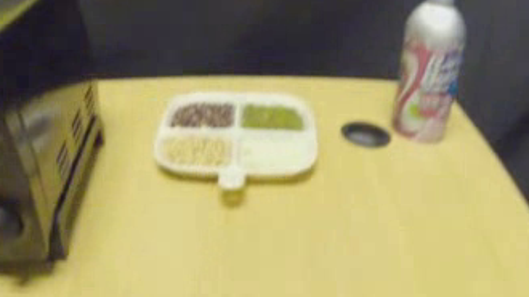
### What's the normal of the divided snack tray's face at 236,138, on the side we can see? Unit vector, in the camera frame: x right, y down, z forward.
[0.04, -0.83, -0.56]

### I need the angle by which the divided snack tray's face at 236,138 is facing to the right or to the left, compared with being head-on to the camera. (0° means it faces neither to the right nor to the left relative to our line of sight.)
0°

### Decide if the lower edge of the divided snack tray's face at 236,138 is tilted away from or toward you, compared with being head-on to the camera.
toward

